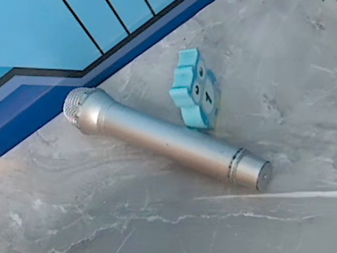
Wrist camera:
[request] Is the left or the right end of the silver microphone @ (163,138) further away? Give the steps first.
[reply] Ends: right (269,178); left (65,100)
Axis, left to right (right, down, forward): [0.80, 0.28, -0.52]
Result: left
